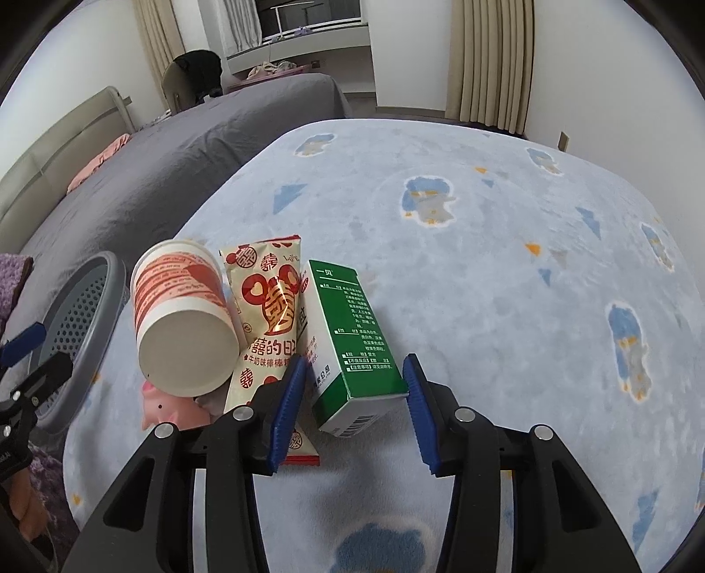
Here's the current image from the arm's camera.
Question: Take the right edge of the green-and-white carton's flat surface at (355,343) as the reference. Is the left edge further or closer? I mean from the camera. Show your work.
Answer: Normal (right, down, forward): [0.35, -0.72, -0.59]
Result: Closer

